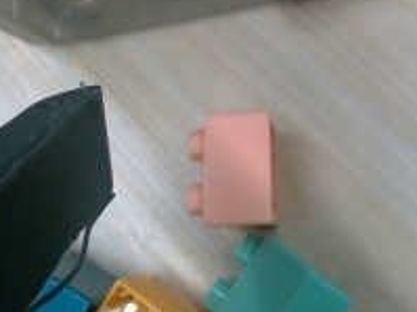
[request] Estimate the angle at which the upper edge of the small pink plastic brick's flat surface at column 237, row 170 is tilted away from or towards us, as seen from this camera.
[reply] 7° away from us
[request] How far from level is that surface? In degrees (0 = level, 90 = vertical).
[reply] 1°
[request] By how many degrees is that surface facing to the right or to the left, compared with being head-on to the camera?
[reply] 10° to the left
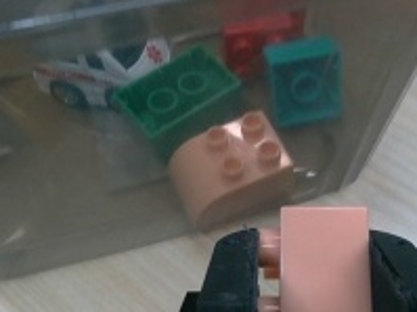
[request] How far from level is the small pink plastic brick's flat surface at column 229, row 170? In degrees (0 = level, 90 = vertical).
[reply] 85°
